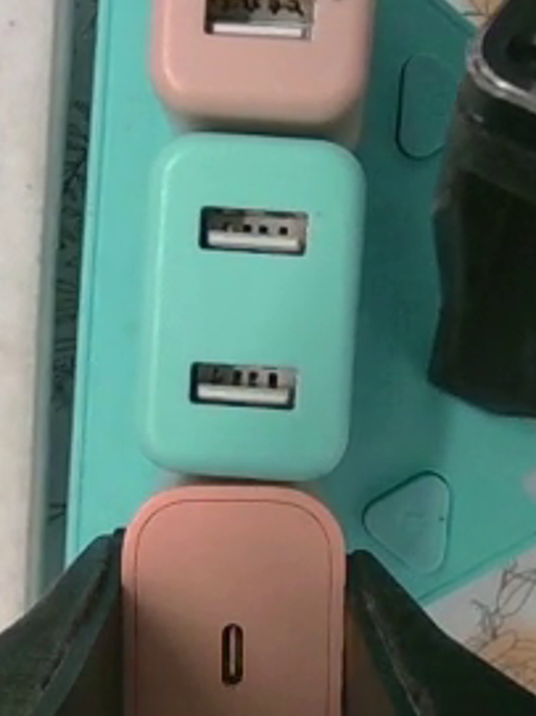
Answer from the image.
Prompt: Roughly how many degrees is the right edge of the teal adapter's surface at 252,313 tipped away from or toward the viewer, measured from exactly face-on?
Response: 0 degrees.

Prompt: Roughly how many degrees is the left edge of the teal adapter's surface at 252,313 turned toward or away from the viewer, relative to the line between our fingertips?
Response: 0 degrees.

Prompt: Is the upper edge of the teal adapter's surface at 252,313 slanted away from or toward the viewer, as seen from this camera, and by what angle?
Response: Away from the viewer by 3 degrees.

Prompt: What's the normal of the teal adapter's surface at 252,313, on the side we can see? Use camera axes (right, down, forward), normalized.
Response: [0.01, 0.00, -1.00]

